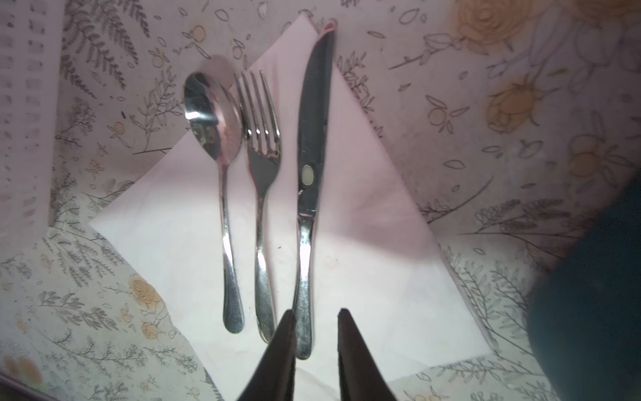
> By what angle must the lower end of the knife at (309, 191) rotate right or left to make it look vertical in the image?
Turn it 4° right
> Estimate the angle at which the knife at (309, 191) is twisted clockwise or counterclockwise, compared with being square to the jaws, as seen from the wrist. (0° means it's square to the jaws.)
5° clockwise
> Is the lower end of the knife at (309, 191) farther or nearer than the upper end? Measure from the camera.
Farther
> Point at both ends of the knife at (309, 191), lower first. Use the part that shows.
(298, 358) and (320, 21)
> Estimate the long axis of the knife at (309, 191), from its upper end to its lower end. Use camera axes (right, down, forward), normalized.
(-0.08, 0.96, 0.28)
